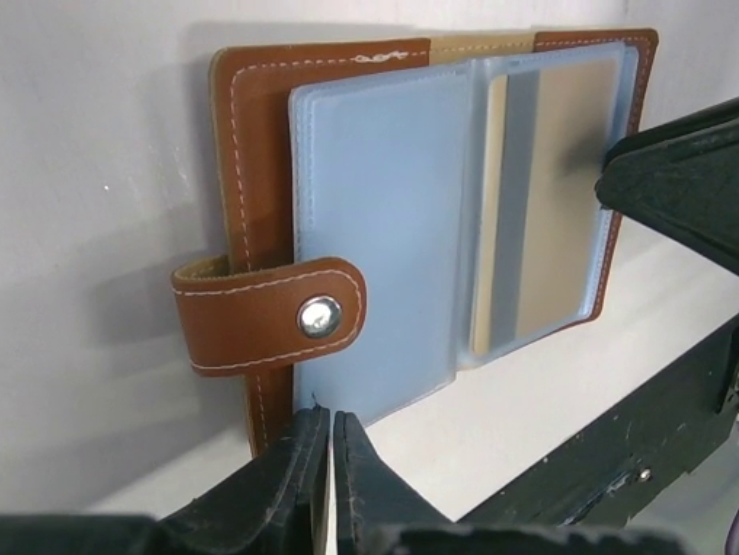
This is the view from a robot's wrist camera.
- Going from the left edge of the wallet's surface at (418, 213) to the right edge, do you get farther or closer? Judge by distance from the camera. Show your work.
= Normal (right, down, forward): (0.67, 0.30, -0.68)
Result: farther
